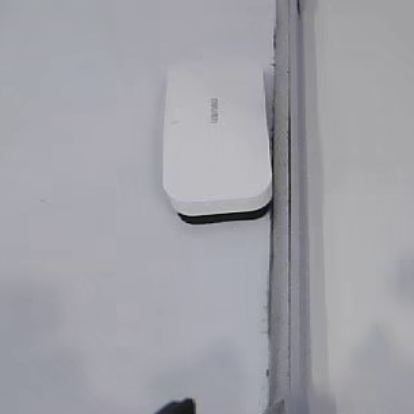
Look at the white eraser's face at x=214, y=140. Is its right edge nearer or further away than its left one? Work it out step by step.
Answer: Normal (right, down, forward): (-0.17, -0.67, -0.72)
Result: nearer
